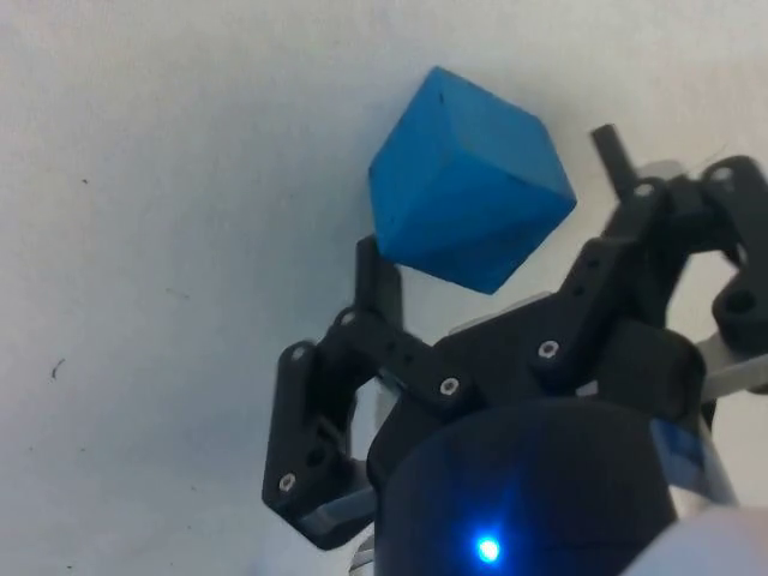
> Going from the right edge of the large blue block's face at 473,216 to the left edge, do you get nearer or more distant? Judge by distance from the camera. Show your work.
Normal (right, down, forward): (0.11, 0.73, -0.68)
Result: Nearer
